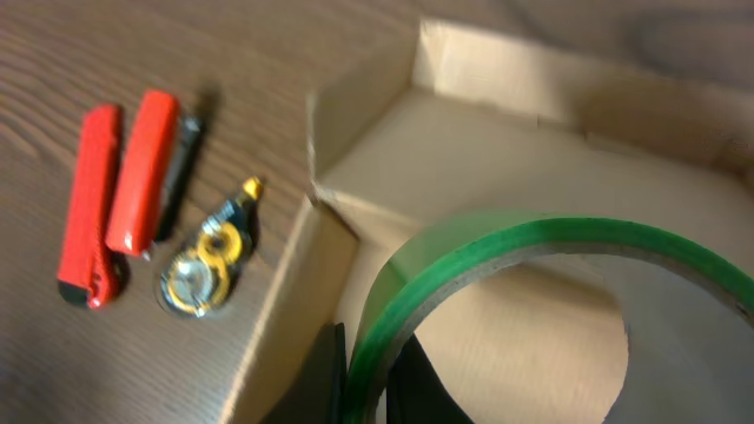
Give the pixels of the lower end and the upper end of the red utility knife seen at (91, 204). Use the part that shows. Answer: (79, 308) and (102, 103)
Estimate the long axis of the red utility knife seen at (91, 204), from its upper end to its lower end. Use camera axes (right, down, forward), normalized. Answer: [0.10, 0.96, -0.27]
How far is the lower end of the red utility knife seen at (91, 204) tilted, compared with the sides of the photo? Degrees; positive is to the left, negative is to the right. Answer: 6
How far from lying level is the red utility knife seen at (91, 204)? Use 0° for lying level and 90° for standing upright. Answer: 3 deg.
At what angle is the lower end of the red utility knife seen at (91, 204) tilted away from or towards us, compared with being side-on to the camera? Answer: 18 deg towards.
